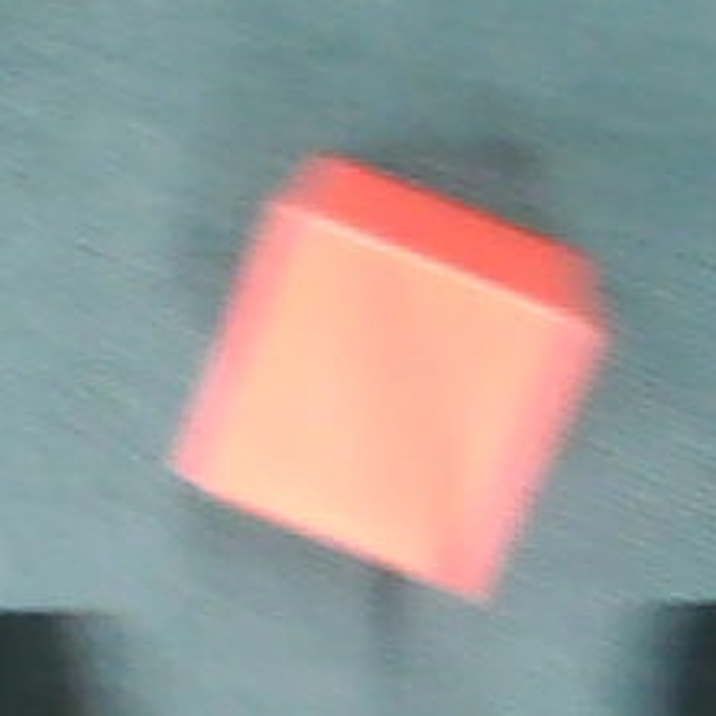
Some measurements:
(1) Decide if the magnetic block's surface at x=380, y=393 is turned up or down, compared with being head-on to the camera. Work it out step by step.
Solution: Normal (right, down, forward): (-0.14, 0.30, -0.94)
Result: Down.
